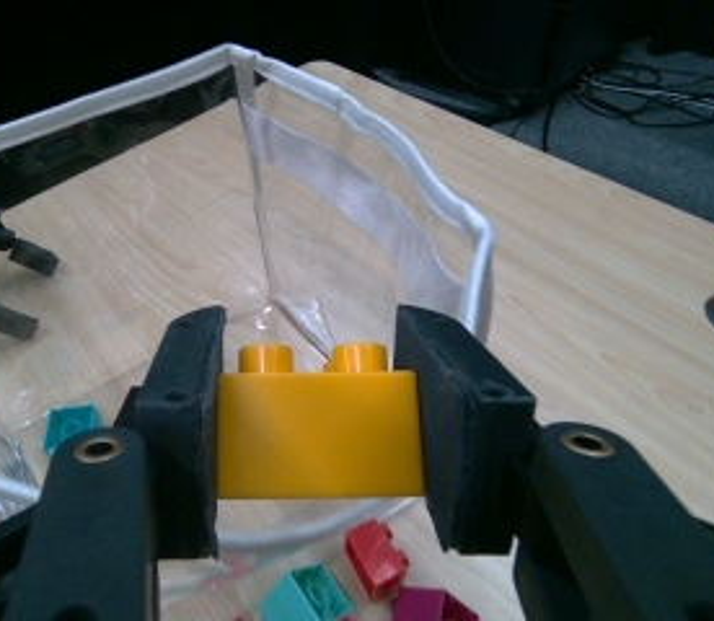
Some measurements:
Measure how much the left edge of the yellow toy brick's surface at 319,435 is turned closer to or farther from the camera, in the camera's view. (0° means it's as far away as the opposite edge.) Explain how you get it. Normal (right, down, forward): x=0.17, y=-0.18, z=-0.97
Result: Closer by 6 degrees
